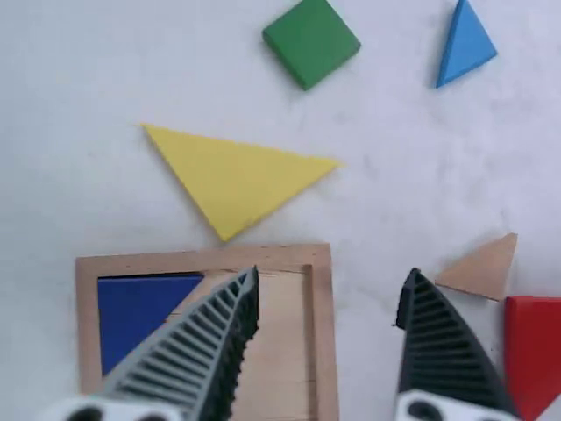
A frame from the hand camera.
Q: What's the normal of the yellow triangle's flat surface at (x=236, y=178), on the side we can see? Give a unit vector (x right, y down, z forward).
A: x=0.06, y=0.01, z=-1.00
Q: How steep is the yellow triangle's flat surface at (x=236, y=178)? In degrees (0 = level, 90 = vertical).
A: 3°
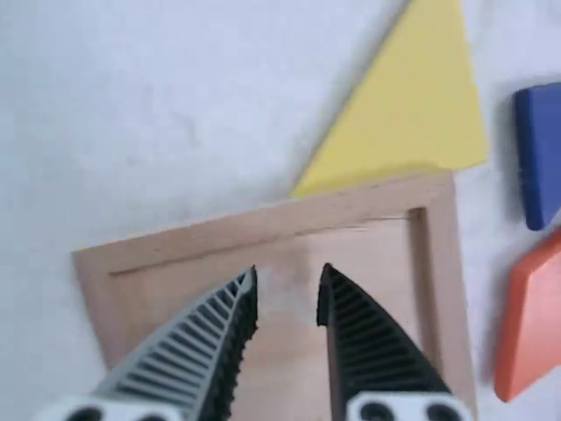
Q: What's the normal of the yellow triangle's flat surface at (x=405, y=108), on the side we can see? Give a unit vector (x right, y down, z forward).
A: x=0.02, y=0.24, z=-0.97
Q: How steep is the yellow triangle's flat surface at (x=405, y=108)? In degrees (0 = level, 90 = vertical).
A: 4°
